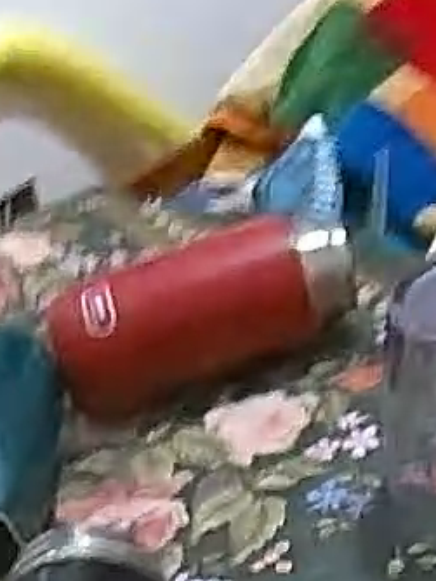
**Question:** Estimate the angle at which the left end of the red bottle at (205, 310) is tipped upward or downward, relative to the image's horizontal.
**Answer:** downward by 23°

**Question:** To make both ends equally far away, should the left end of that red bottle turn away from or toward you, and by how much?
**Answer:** turn it away from me by 2°

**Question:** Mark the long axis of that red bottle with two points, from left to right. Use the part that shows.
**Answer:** (61, 377) and (353, 251)

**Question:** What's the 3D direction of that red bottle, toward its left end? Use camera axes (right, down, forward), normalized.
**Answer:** [-0.93, 0.37, -0.06]

